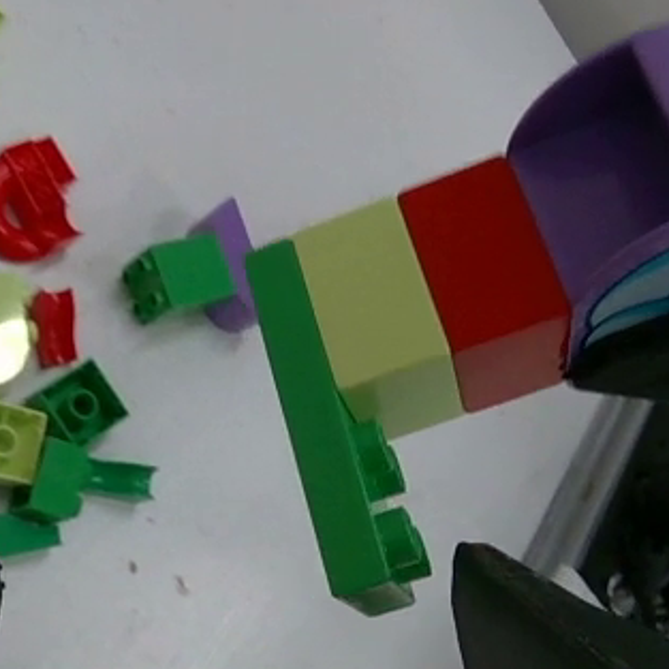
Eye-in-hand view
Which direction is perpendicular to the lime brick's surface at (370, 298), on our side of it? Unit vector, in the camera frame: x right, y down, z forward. (-0.19, -0.25, -0.95)
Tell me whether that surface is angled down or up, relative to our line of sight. Up.
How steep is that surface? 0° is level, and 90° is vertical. 50 degrees.
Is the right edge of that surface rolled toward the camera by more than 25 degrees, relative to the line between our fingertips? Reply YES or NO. NO
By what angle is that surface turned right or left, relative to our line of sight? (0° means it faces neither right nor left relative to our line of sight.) Left by 9 degrees.
